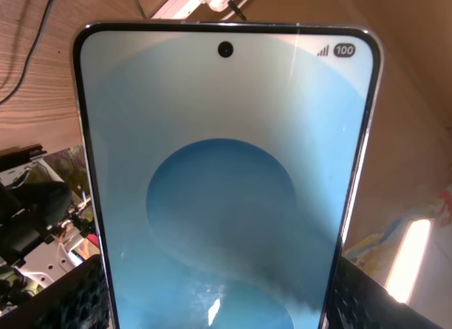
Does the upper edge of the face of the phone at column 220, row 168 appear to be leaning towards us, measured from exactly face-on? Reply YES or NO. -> YES
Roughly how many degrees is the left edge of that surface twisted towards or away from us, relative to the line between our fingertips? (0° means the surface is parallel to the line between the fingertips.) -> away by 1°
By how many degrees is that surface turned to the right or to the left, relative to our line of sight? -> left by 1°
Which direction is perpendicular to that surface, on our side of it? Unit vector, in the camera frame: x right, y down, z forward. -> [0.01, 0.36, -0.93]
